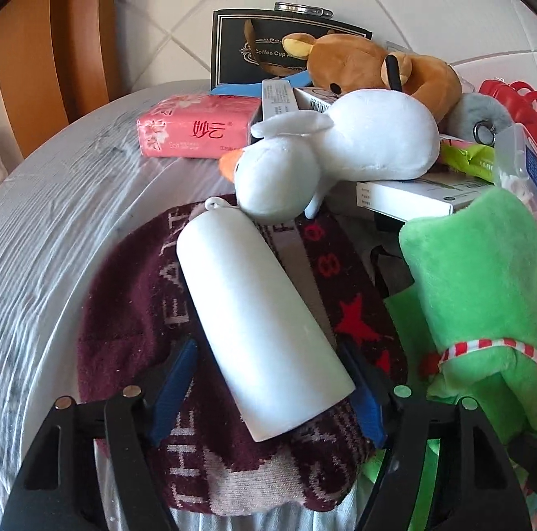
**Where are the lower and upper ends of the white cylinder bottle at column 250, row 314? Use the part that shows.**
column 304, row 424 and column 200, row 202

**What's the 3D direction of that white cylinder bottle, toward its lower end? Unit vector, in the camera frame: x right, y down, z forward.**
[0.42, 0.75, -0.51]

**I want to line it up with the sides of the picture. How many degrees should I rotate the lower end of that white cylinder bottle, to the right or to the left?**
turn it left by 25 deg

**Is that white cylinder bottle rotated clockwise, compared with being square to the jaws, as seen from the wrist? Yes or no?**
no

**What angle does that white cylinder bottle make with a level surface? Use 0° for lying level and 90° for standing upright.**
1 deg

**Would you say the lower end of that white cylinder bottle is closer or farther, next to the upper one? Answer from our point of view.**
closer

